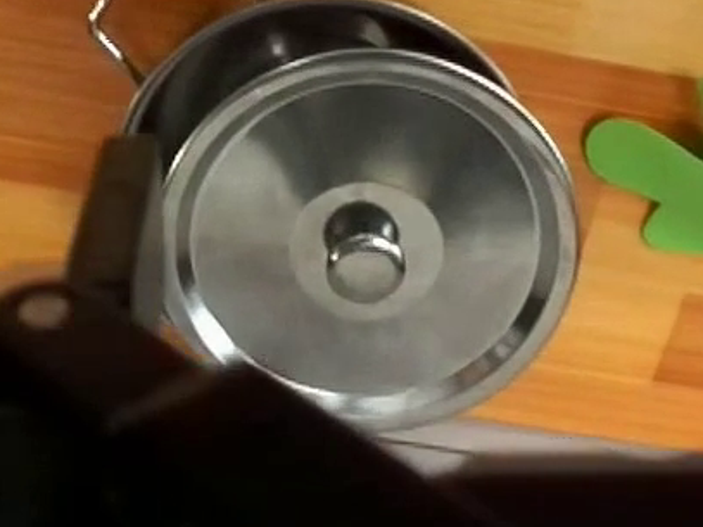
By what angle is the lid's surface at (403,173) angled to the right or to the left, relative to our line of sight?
Right by 8 degrees.

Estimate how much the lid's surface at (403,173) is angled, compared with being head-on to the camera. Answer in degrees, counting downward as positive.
24

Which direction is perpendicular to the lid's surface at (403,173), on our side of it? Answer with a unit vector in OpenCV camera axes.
x=0.08, y=0.47, z=-0.88

